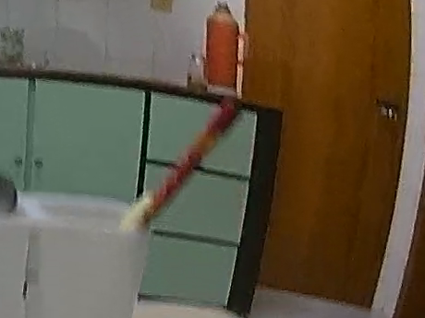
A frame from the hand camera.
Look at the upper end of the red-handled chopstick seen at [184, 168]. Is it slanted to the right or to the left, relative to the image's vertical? right
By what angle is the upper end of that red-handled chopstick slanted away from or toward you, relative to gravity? toward by 10°
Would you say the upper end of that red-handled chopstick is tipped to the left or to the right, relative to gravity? right
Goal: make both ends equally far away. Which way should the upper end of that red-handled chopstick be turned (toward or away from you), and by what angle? turn it away from me by 14°
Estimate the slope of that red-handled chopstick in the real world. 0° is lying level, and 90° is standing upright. 58°
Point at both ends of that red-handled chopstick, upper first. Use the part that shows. [238, 102] and [128, 233]
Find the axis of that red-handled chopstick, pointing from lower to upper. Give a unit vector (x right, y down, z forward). x=0.65, y=-0.74, z=-0.19
